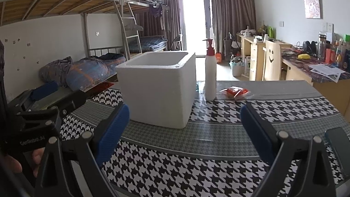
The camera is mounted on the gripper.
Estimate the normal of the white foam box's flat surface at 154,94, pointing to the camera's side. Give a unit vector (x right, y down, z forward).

(-0.29, 0.50, -0.82)

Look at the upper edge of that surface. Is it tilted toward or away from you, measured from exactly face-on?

Toward me

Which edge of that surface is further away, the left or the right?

The left edge

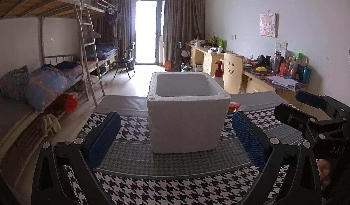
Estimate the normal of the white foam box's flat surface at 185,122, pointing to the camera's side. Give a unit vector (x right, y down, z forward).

(0.09, 0.51, -0.86)

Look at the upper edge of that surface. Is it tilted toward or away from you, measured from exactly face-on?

Toward me

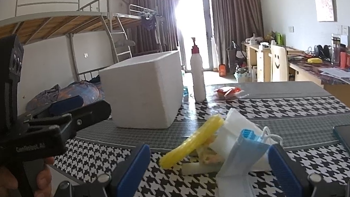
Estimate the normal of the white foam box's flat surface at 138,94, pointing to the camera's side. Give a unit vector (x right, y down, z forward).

(-0.27, 0.40, -0.88)

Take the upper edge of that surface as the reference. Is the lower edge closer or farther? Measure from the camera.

Farther

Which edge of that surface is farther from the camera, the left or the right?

The left edge

